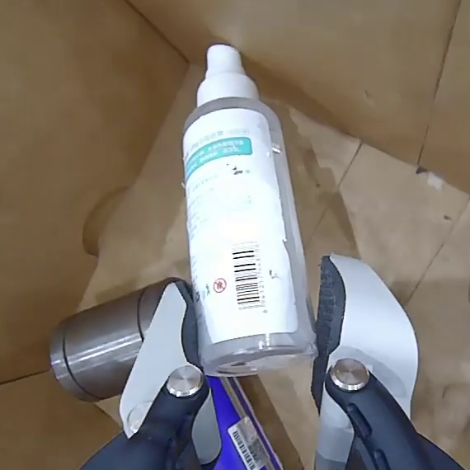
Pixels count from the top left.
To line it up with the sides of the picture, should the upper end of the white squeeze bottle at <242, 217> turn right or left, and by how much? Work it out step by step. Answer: Ends: upper <222, 44>; lower <259, 372>
Result: Turn it right by 6 deg
